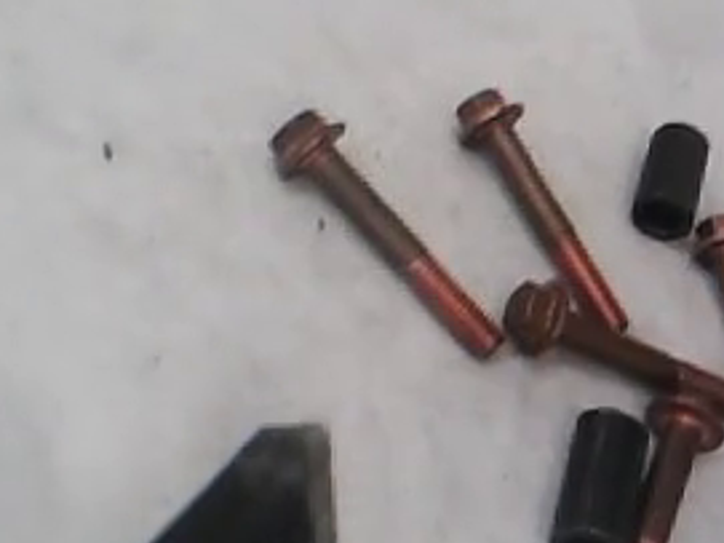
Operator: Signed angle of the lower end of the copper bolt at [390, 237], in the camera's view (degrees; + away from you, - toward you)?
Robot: -5
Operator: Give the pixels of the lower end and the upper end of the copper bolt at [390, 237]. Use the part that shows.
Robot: [494, 350] and [285, 124]
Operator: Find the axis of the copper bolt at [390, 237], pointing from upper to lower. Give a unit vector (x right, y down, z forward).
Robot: [0.67, 0.73, -0.09]
